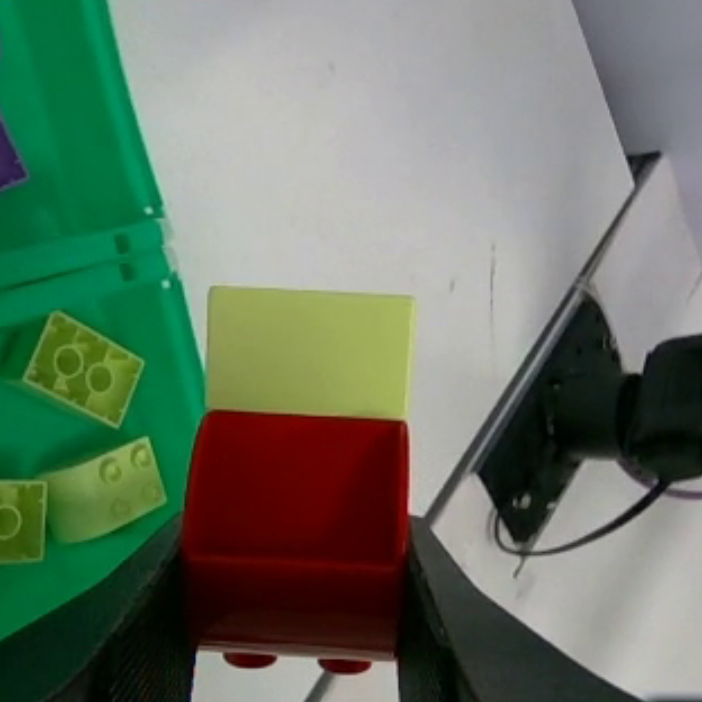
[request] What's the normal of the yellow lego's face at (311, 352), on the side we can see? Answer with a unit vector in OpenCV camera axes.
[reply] (-0.02, 0.00, -1.00)
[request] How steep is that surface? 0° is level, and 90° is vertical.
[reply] 48°
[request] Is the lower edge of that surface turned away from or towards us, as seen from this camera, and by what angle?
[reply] 0°
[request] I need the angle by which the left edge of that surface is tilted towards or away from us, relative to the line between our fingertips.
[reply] away by 2°
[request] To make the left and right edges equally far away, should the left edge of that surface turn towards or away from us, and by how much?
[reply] turn it towards us by 4°
